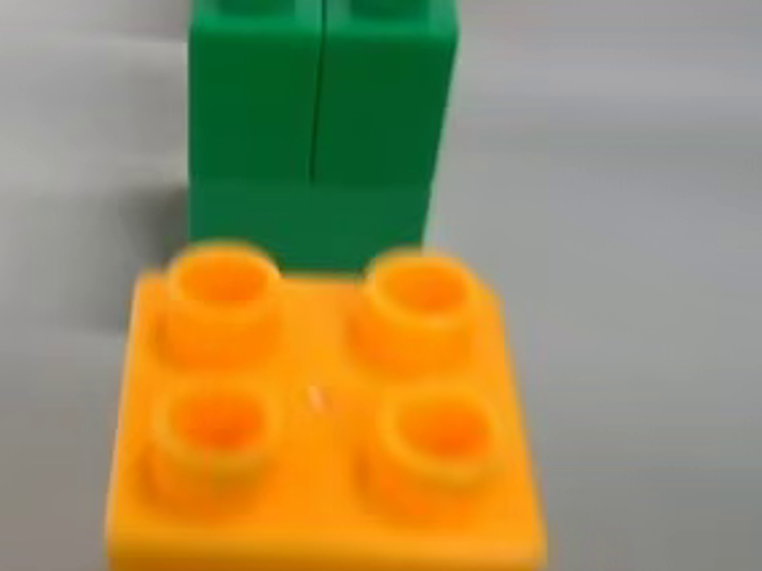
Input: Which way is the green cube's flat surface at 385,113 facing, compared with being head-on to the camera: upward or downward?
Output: Downward
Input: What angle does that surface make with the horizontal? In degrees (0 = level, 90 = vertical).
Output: 87°
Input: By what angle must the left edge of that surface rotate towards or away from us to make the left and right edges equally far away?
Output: Turn it away from us by 7°
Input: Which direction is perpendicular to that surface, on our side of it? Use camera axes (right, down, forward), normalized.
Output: x=0.11, y=0.53, z=-0.84
